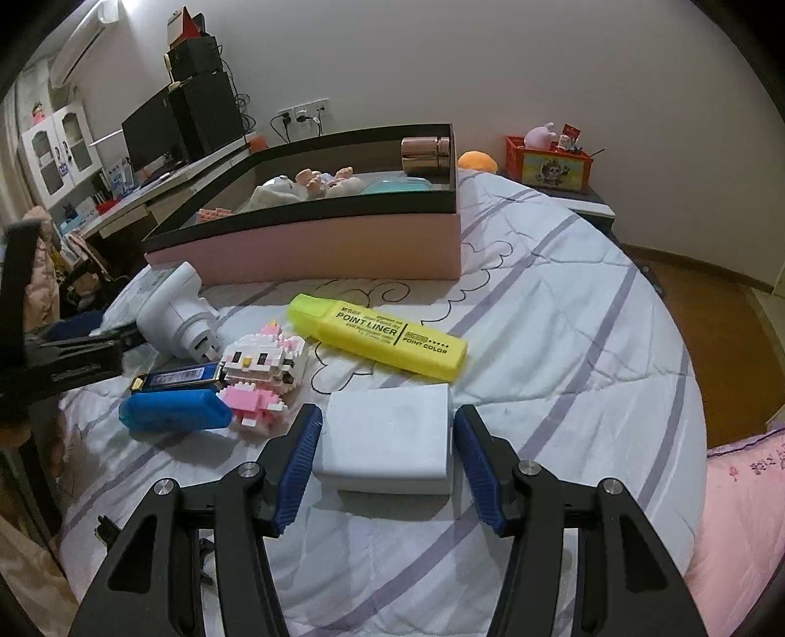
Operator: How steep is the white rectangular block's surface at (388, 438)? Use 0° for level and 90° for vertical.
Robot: 5°
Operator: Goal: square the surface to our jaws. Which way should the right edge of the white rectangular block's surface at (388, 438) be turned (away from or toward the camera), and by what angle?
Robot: turn it 14° away from the camera
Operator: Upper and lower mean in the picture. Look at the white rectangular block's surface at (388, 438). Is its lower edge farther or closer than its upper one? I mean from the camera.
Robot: closer
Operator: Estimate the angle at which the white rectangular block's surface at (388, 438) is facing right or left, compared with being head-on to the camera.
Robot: 14° left
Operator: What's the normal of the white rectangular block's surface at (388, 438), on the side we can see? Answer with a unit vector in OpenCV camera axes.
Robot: (-0.22, -0.71, -0.67)
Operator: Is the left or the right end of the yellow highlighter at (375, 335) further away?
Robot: left
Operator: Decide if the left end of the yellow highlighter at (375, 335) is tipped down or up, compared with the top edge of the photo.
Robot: up
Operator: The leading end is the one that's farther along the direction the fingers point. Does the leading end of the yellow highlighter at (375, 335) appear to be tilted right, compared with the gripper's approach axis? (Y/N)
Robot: N
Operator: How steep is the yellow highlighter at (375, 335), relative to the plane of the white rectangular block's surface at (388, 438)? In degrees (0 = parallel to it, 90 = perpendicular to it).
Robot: 6°
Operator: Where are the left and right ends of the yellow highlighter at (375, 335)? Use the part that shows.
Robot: (288, 308) and (462, 363)
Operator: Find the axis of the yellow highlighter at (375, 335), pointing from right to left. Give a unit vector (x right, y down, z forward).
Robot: (-0.89, -0.25, 0.39)
